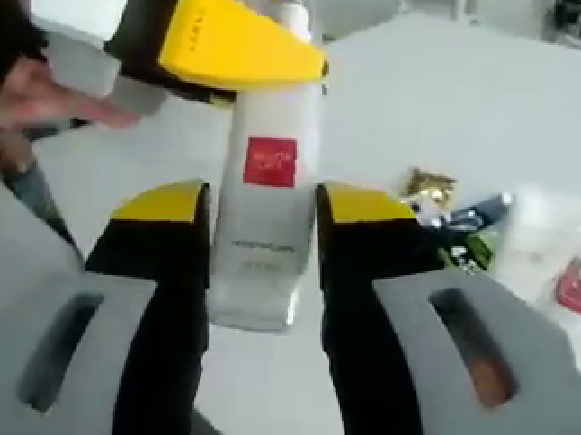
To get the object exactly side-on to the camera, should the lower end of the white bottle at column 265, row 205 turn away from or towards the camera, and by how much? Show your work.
Ends: lower column 242, row 329; upper column 285, row 78
Axis, upper to lower (right, down, forward): (-0.15, 0.99, 0.02)
Result: 0 deg

